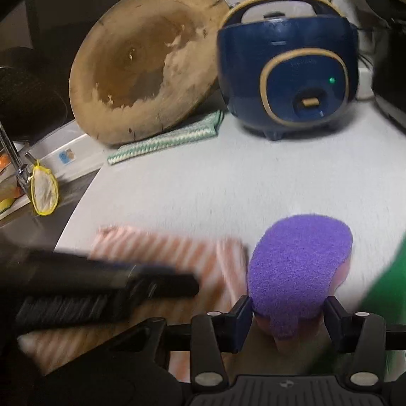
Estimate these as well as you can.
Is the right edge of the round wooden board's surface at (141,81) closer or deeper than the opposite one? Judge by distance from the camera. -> closer
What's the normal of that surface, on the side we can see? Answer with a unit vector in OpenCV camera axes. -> (-0.28, 0.40, -0.87)
